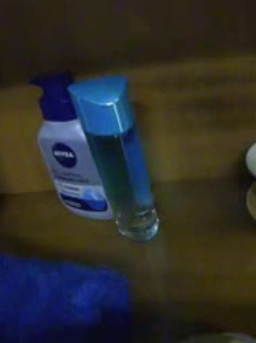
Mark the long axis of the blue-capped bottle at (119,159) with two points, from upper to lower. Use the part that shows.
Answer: (97,78) and (143,240)
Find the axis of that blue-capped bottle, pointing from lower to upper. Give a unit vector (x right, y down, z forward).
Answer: x=-0.20, y=-0.81, z=-0.55
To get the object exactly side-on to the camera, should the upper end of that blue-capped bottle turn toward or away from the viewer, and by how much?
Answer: Turn it away from the viewer by 33°
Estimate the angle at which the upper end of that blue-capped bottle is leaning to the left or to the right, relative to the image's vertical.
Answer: Left by 16°
